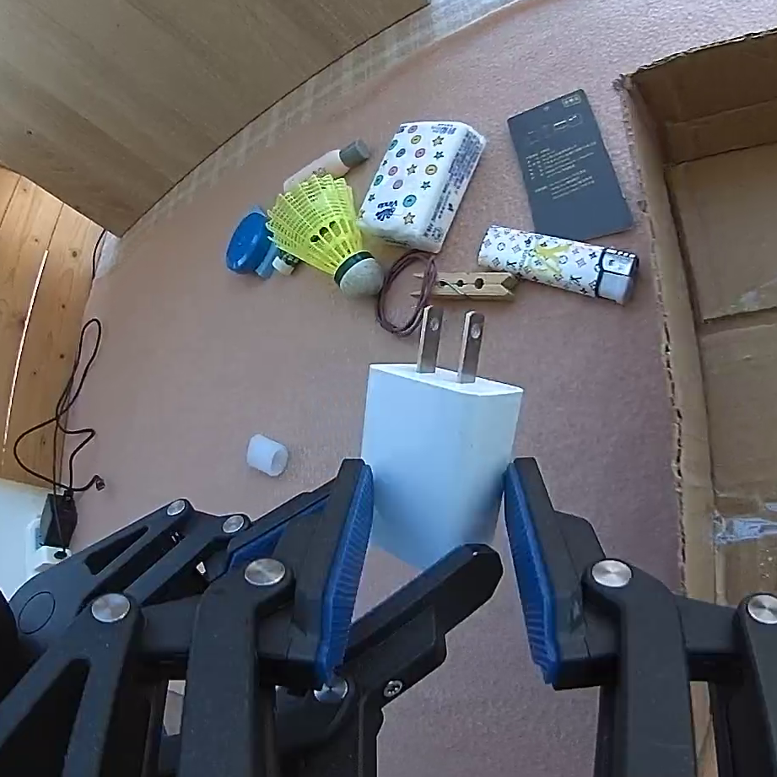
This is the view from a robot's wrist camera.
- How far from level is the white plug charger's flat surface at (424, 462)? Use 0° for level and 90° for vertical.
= 15 deg
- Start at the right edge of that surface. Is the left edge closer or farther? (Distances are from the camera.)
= farther
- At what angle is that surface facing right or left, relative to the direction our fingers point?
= left by 38 deg
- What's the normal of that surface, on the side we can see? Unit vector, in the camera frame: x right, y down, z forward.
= (-0.67, 0.04, -0.74)
